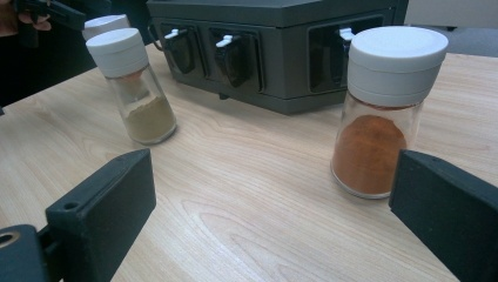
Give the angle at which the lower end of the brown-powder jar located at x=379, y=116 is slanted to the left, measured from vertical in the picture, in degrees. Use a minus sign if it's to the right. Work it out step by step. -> Ends: lower x=355, y=195; upper x=407, y=27
Result: 17
